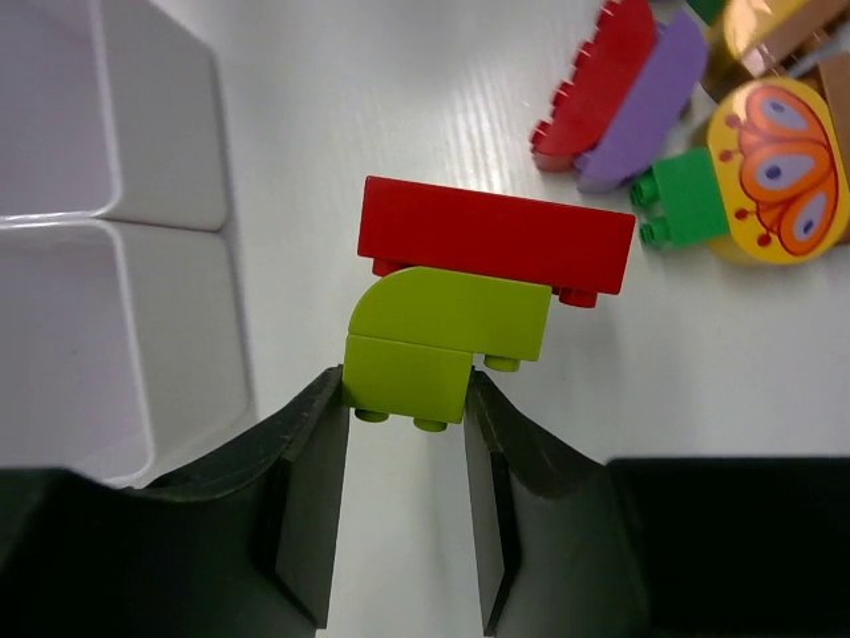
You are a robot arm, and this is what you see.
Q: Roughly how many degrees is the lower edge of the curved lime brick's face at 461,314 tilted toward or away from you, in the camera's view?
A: 11 deg away.
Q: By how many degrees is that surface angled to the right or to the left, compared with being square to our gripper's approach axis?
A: 5 deg left.
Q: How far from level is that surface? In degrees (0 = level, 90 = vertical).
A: 10 deg.
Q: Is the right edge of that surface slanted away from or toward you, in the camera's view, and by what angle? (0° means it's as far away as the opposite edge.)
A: 0 deg.
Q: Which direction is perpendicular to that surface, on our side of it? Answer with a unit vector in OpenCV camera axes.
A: (-0.08, 0.20, -0.98)
